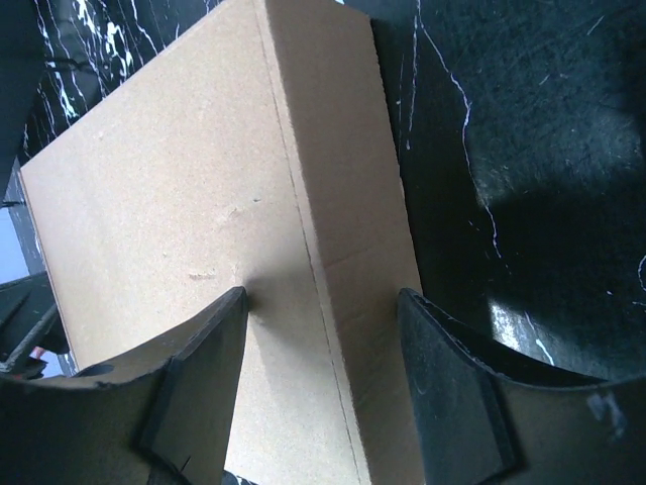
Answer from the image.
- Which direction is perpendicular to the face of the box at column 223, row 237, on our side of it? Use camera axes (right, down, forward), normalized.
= [-0.61, 0.21, -0.77]
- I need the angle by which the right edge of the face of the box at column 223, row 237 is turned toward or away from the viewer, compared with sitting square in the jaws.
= Toward the viewer by 37 deg
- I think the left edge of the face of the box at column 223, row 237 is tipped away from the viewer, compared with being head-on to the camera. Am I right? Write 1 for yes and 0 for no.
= 1
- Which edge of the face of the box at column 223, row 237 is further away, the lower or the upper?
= The lower edge
